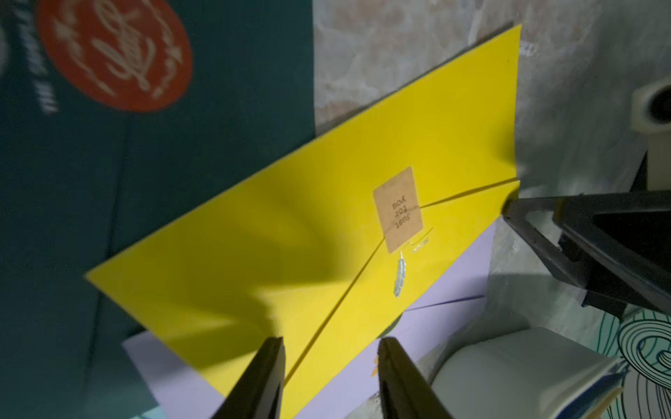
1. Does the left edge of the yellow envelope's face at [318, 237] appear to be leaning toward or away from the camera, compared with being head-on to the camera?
toward the camera
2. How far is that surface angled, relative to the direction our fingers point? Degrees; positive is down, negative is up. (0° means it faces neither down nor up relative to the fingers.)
-9
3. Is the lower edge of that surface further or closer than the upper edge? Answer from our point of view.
further
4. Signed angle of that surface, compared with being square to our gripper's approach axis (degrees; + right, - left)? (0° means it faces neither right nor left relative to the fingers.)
29
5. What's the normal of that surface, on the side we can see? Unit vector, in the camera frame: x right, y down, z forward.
(0.49, 0.26, -0.83)
